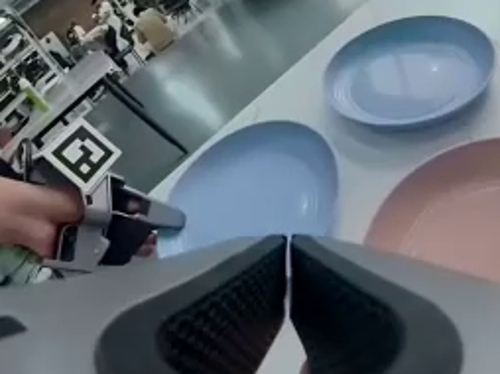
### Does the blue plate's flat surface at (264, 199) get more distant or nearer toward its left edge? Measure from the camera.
more distant

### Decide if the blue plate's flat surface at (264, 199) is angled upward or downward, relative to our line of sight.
up

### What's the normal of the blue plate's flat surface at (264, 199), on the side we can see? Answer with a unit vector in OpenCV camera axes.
[-0.49, -0.53, -0.70]

